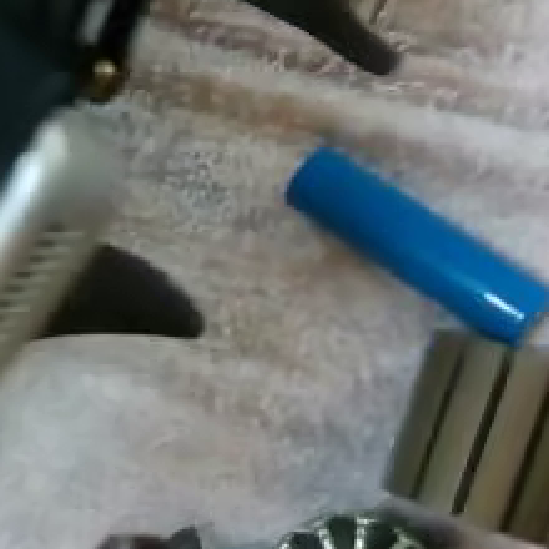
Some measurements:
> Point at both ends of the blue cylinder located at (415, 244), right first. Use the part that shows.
(533, 329) and (304, 164)
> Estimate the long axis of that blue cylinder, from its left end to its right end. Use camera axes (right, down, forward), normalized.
x=0.73, y=0.61, z=-0.31
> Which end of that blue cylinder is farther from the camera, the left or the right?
left
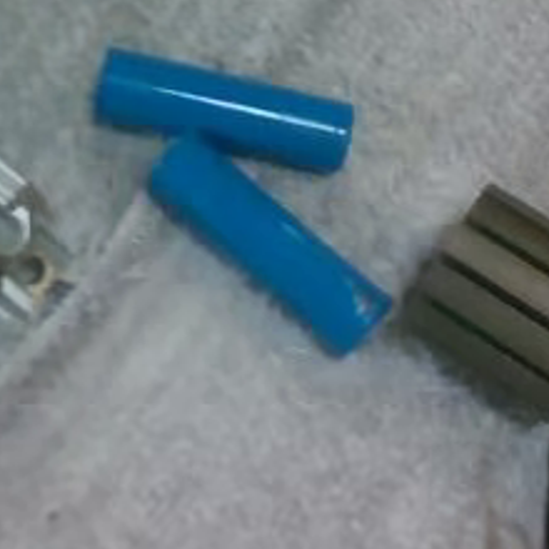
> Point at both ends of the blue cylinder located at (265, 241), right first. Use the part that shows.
(370, 330) and (162, 155)
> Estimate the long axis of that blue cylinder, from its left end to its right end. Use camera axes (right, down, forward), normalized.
x=0.75, y=0.64, z=-0.17
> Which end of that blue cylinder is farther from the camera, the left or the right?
left
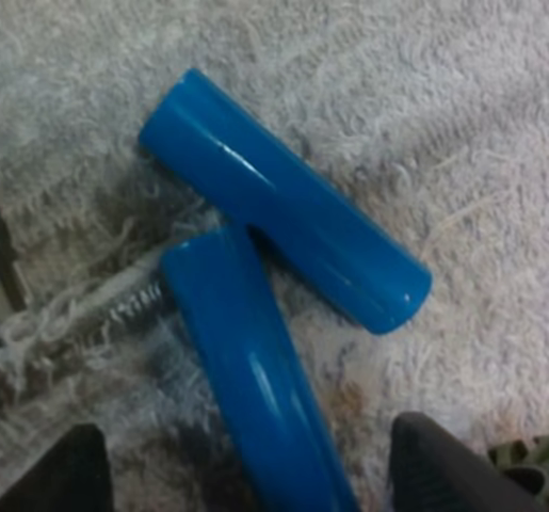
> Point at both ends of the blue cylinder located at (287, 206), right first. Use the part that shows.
(412, 316) and (164, 98)
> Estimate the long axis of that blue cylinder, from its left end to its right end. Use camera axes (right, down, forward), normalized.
x=0.74, y=0.64, z=0.18
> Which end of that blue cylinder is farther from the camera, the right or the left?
right
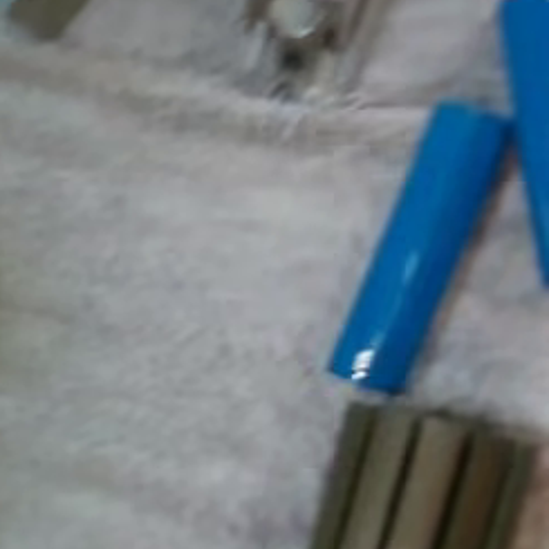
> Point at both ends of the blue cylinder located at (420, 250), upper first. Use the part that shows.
(480, 107) and (362, 386)
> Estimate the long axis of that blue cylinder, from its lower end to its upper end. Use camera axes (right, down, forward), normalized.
x=0.34, y=-0.94, z=0.05
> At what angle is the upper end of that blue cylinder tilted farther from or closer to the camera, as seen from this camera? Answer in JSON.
{"direction": "farther", "degrees": 6}
